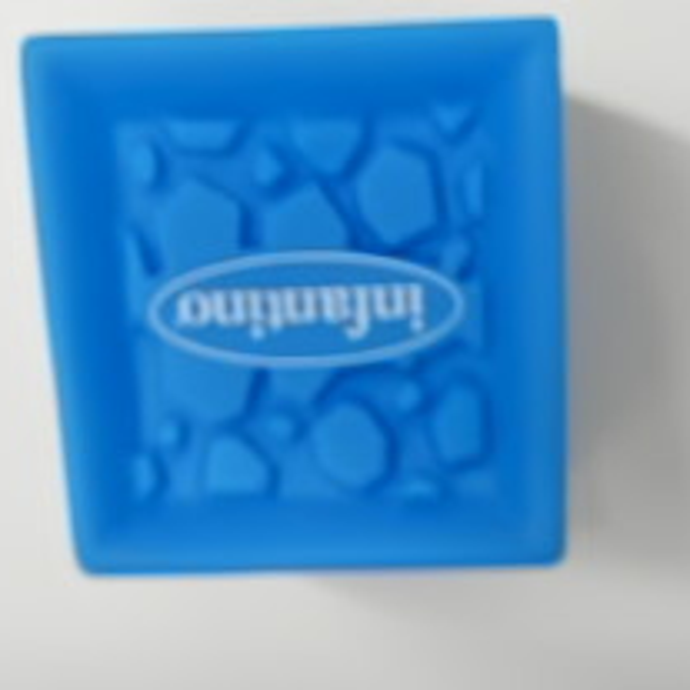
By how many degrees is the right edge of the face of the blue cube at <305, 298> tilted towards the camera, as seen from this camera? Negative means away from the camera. 5
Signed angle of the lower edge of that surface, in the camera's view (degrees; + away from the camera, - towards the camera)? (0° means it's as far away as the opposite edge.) 1
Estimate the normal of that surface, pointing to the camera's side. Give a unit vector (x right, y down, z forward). x=-0.06, y=0.04, z=-1.00
